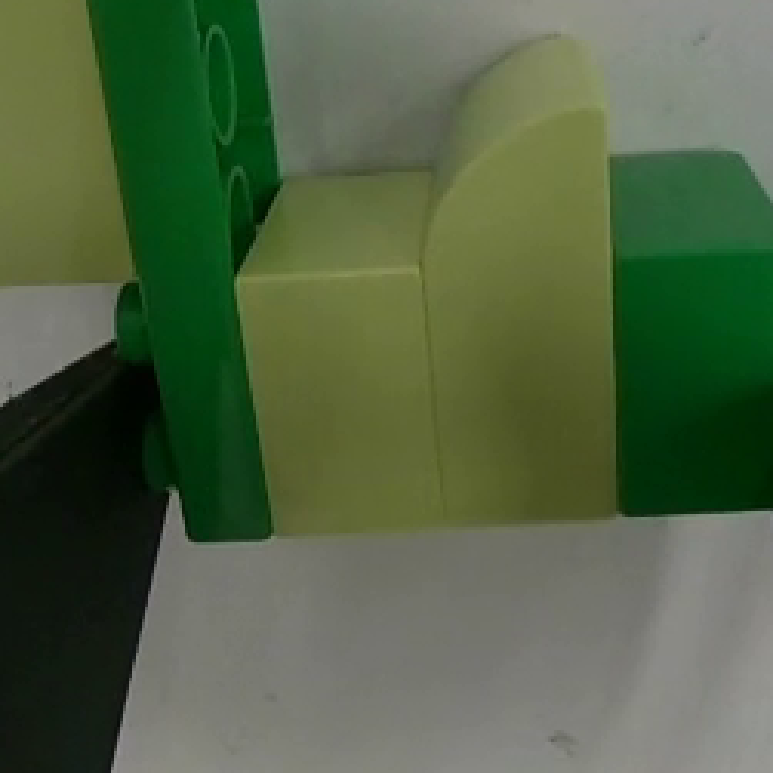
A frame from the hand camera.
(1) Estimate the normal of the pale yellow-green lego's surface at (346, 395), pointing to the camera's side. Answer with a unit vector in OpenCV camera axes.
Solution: (-0.10, 0.45, -0.89)
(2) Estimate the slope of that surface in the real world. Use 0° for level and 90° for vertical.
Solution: 2°
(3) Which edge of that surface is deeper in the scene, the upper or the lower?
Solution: lower
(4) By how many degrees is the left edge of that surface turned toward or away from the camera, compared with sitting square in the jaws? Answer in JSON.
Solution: {"direction": "none", "degrees": 0}
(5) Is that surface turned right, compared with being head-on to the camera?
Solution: no
